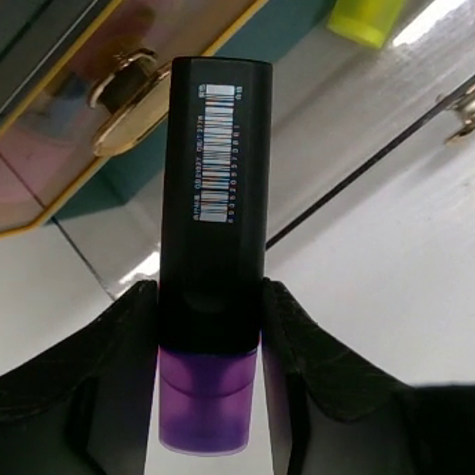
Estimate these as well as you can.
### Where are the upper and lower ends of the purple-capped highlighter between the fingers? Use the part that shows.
[223, 58] and [203, 454]

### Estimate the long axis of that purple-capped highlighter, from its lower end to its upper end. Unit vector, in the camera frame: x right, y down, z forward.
[0.06, -0.98, -0.21]

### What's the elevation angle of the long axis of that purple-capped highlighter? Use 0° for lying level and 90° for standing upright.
1 deg

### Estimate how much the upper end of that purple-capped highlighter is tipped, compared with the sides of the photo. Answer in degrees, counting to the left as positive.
-3

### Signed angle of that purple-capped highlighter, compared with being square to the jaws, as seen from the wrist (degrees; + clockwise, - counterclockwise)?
5

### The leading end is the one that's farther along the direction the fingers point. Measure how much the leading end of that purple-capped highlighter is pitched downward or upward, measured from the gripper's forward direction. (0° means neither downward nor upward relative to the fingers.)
51 deg up

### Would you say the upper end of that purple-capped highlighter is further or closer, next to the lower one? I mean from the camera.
closer

